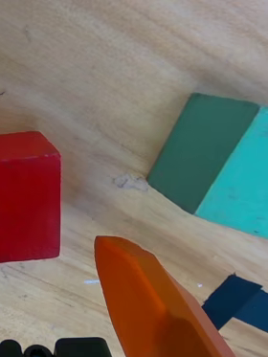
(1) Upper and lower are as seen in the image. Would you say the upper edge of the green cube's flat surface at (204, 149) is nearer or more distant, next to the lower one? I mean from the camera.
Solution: More distant.
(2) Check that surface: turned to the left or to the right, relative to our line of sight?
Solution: Left.
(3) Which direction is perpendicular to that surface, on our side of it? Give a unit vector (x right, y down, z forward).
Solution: x=-0.82, y=-0.32, z=-0.47
